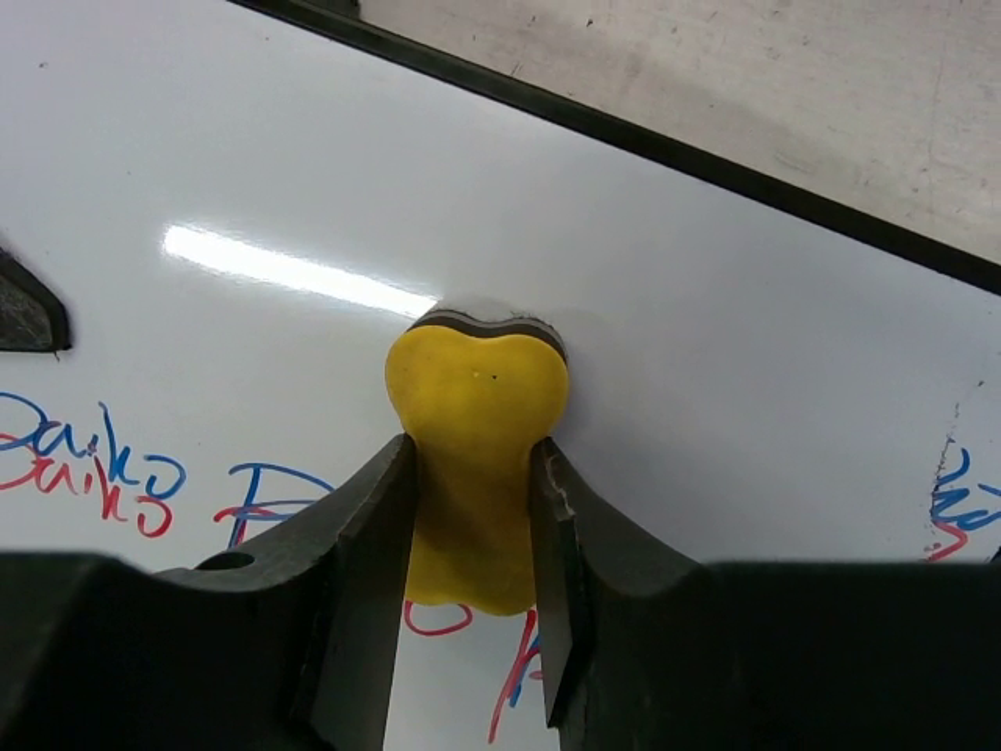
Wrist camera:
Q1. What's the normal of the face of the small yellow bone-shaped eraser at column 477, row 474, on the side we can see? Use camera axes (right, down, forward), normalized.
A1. (-0.06, 0.37, -0.93)

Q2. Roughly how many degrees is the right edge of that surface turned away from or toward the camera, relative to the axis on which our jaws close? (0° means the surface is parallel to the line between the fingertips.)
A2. toward by 3 degrees

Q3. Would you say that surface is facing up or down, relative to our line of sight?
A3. down

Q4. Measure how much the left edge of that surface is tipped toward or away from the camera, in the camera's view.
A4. away by 6 degrees

